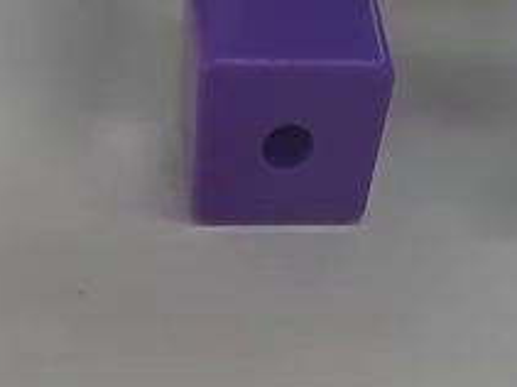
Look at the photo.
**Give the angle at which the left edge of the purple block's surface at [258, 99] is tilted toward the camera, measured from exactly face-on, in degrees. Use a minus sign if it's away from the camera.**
7

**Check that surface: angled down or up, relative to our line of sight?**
Down.

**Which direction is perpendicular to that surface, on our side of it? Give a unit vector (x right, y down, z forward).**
[0.09, 0.65, -0.76]

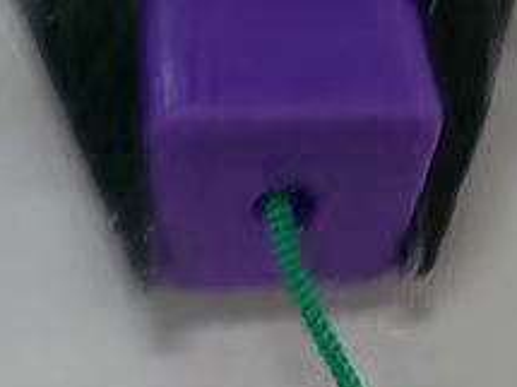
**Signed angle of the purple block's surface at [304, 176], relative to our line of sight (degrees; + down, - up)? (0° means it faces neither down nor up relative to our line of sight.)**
46

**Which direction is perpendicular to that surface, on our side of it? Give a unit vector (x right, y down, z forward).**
[0.11, 0.72, -0.68]

